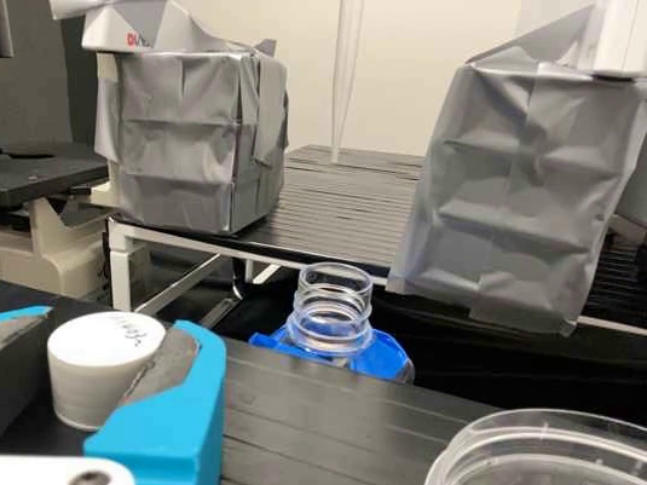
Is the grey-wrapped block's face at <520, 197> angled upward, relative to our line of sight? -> No
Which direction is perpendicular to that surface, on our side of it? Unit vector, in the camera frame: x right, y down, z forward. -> [-0.28, 0.29, -0.92]
